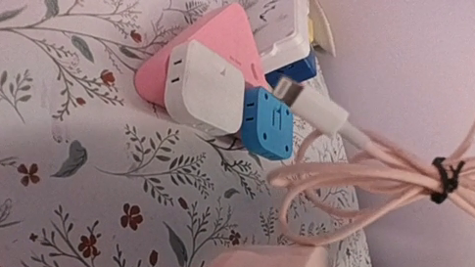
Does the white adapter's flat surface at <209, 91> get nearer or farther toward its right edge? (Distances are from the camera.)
farther
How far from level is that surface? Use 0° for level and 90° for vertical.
12°
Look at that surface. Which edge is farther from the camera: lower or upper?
upper
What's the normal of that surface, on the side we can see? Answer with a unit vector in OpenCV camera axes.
[0.83, -0.12, -0.55]
